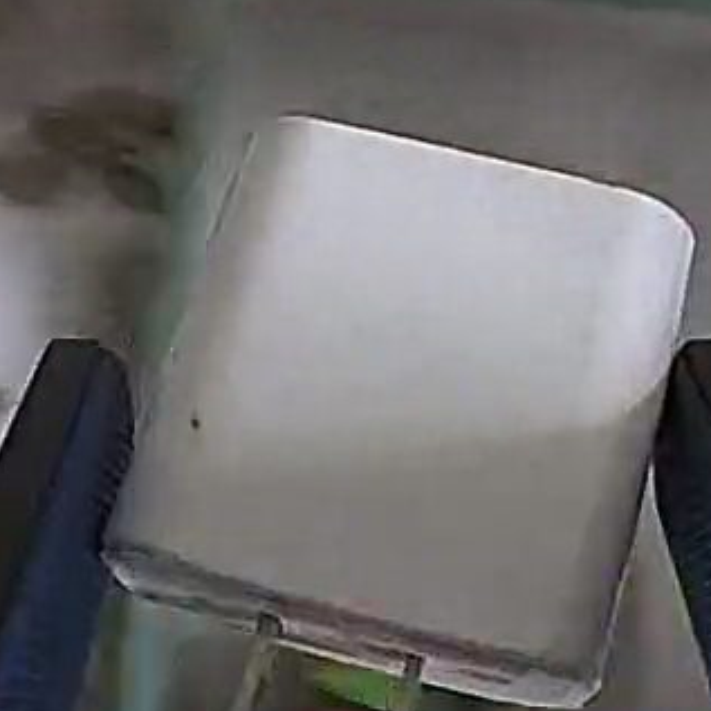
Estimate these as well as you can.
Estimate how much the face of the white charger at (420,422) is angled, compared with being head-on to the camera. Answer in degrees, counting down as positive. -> -4
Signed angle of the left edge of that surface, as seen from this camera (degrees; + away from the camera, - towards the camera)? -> -6
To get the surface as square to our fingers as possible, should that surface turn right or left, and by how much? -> Turn it 5 degrees left
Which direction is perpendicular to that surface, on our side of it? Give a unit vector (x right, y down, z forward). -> x=0.07, y=-0.12, z=-0.99
